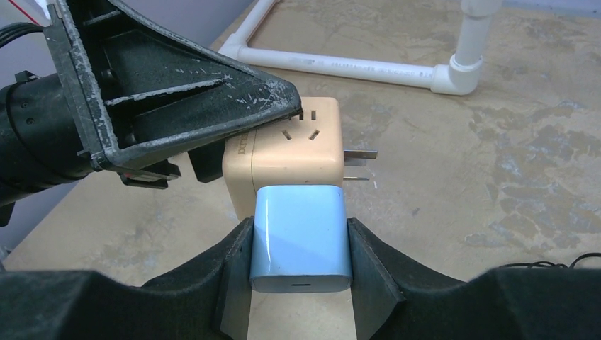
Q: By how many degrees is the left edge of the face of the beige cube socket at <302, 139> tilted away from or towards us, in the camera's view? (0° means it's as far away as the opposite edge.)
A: 1° towards us
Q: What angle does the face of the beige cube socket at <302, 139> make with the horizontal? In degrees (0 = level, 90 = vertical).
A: 18°
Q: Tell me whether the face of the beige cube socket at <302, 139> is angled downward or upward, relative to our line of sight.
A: upward
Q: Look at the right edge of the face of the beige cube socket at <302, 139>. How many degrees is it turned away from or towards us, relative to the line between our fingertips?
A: 1° away from us
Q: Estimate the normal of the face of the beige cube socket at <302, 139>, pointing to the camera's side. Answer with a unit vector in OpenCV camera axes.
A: [0.01, -0.59, -0.81]
